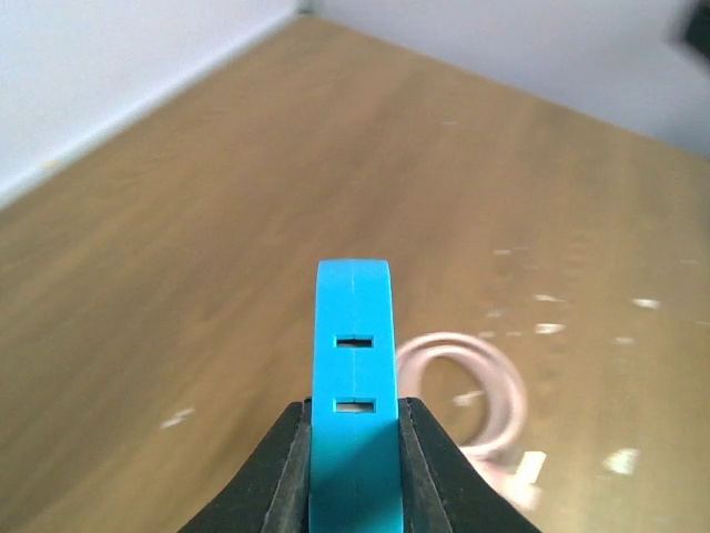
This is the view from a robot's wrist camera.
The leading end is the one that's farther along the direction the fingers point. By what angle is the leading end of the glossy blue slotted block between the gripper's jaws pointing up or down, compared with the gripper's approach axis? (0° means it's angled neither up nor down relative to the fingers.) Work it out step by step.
Ends: upper x=352, y=260; lower x=356, y=532
Axis, lower to upper (right, down, forward): x=-0.02, y=-0.87, z=0.49
Fingers: x=0.00, y=-0.42, z=0.91
Result: Up by 36°
